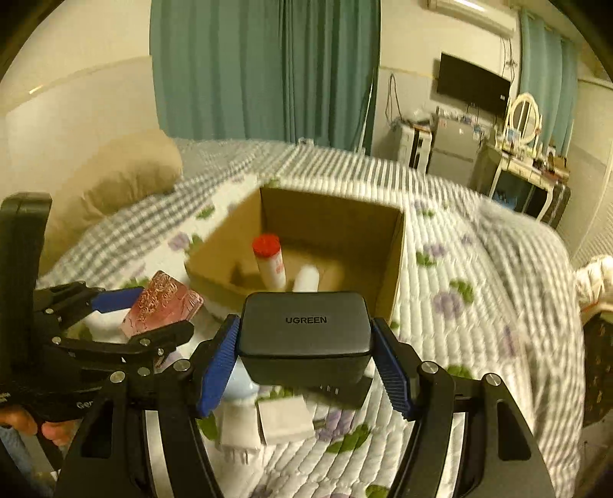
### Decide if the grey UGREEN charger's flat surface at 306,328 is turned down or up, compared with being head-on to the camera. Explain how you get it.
Normal (right, down, forward): (-0.01, -0.75, -0.66)
Result: up

